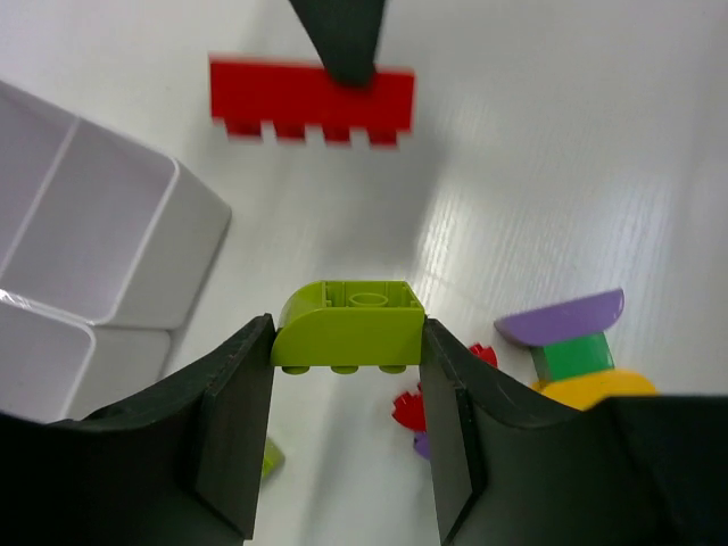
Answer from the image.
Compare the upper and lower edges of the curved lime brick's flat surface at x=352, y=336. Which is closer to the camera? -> Upper
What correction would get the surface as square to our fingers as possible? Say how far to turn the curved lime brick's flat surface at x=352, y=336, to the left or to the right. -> Turn it left by 4 degrees
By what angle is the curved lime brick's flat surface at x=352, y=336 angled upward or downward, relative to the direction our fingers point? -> Up by 37 degrees
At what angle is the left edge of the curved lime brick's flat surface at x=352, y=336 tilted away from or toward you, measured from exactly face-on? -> Toward by 2 degrees
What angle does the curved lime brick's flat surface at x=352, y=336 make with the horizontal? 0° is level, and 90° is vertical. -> 25 degrees
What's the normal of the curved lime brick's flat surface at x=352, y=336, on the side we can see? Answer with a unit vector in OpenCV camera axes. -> (0.05, 0.22, -0.97)
